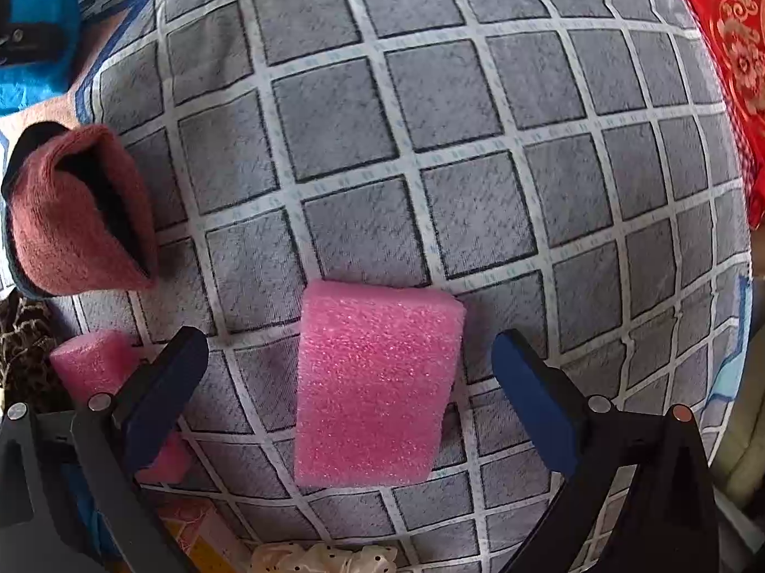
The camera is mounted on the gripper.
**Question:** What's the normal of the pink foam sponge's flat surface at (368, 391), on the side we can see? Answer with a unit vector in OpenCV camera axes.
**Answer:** [0.06, 0.16, -0.98]

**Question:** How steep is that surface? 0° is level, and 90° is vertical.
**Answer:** 5 degrees.

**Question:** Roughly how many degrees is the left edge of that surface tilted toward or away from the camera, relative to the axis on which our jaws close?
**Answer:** 3 degrees away from the camera.

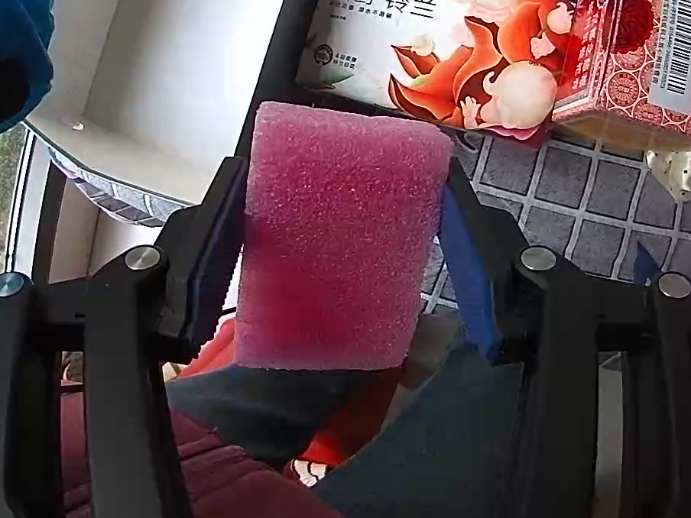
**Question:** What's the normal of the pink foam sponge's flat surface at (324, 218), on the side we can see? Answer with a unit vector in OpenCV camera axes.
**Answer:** [0.08, 0.36, -0.93]

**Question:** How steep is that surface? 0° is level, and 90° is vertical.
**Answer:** 18 degrees.

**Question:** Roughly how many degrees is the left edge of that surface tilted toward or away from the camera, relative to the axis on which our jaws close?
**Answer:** 4 degrees toward the camera.

